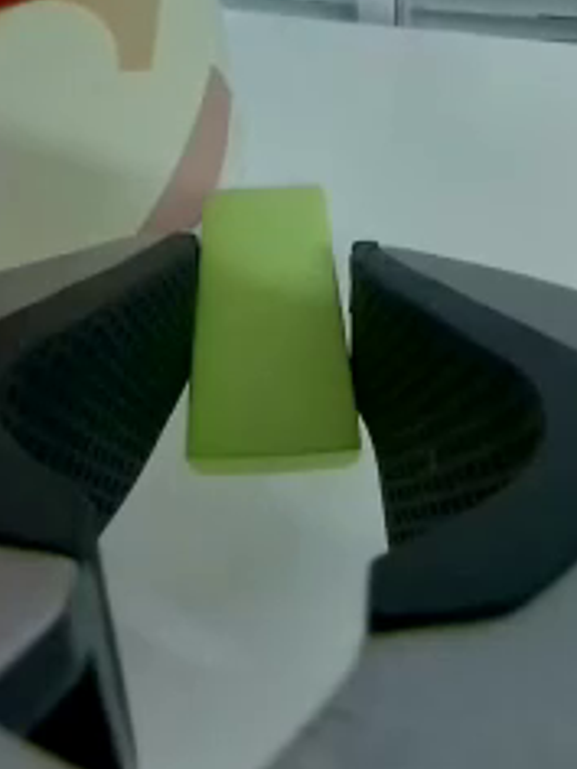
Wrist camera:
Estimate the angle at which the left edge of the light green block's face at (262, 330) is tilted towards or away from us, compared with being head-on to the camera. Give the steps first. Normal (right, down, forward): (0.03, -0.38, -0.92)
Result: 0 deg
